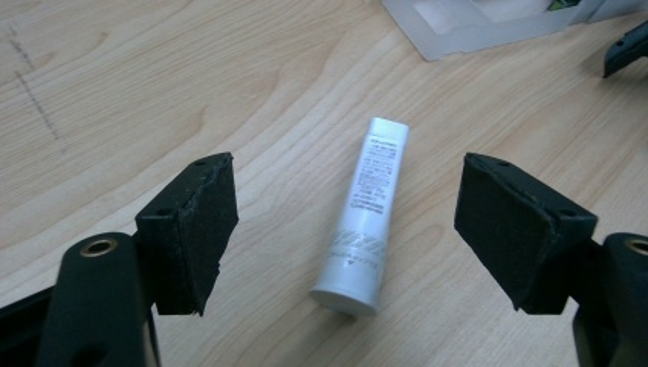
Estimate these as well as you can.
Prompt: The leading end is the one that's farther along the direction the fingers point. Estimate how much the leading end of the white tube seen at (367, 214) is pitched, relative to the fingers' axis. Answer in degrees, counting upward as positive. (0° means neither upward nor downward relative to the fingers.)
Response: 37

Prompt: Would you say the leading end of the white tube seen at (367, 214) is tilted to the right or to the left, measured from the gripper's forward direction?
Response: to the right

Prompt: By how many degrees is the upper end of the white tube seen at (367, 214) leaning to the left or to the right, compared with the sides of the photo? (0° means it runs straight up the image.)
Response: to the right by 15 degrees

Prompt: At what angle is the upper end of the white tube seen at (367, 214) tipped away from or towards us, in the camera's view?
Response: away from us by 33 degrees

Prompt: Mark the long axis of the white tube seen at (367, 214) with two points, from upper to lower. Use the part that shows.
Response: (391, 120) and (341, 311)

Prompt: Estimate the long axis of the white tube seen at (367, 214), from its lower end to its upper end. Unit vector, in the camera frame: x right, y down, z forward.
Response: (0.29, -0.78, 0.55)

